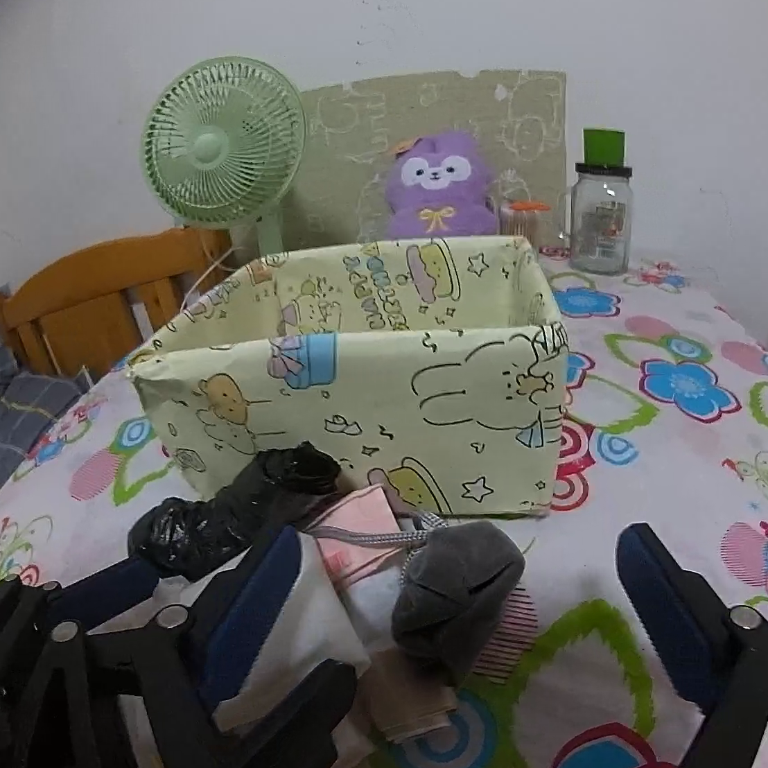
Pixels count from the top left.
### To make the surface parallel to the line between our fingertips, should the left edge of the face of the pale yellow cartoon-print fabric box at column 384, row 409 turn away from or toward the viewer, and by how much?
Turn it 1° toward the viewer

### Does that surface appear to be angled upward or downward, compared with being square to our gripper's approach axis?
Down

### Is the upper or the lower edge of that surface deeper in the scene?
Lower

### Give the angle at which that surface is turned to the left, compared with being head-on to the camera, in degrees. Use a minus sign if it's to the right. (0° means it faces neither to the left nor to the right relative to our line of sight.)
12

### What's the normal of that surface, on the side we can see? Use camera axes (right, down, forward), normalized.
x=-0.17, y=0.54, z=-0.82

